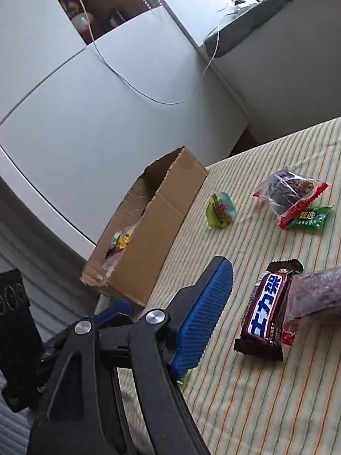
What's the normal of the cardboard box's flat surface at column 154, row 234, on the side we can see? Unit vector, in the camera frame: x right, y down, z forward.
x=0.57, y=-0.08, z=-0.82

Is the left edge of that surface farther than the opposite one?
Nope.

